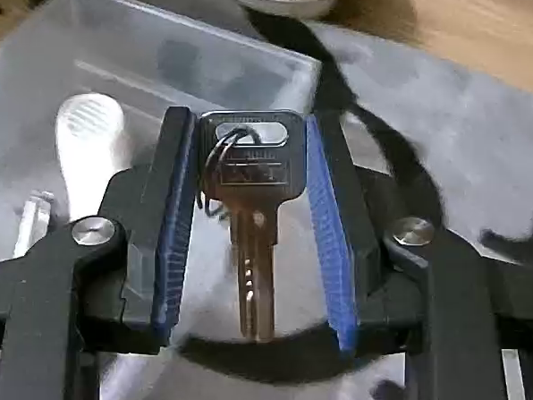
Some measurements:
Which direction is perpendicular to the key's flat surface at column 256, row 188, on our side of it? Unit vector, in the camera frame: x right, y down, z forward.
[0.09, -0.04, -1.00]

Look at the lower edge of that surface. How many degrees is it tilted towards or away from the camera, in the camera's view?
towards by 4°

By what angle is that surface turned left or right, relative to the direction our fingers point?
right by 4°

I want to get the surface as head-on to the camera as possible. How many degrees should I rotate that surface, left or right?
turn it left by 4°

